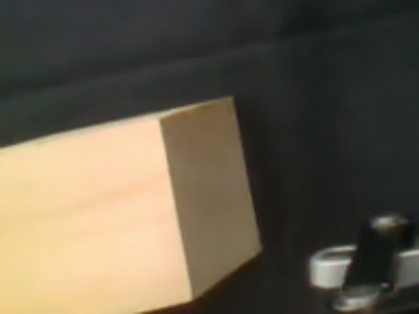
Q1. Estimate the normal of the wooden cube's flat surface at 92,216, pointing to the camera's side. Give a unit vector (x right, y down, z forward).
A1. (-0.35, 0.12, -0.93)

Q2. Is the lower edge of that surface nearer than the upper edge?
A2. no

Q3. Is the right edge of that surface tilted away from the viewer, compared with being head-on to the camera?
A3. no

